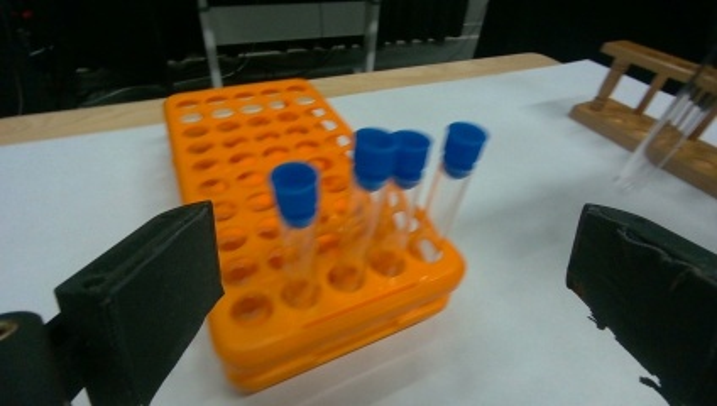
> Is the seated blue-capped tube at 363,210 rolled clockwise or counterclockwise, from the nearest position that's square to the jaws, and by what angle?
CW by 10°.
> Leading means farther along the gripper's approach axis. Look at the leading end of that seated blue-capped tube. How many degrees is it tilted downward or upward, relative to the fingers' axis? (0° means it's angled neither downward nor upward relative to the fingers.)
Down by 61°.
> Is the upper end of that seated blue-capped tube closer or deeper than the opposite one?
Closer.
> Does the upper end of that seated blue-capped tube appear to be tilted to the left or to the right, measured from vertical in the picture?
Right.
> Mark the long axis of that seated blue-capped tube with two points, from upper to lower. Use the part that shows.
383,130 and 343,290
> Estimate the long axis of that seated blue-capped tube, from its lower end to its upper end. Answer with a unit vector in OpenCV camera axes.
[0.16, -0.68, -0.72]
